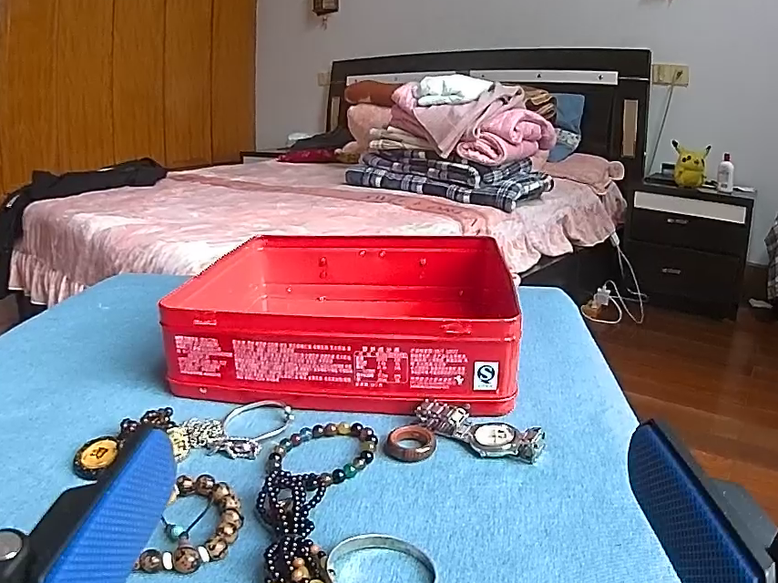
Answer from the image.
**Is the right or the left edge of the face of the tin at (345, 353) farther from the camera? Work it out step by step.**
Normal (right, down, forward): [-0.10, 0.30, -0.95]
Result: the left edge

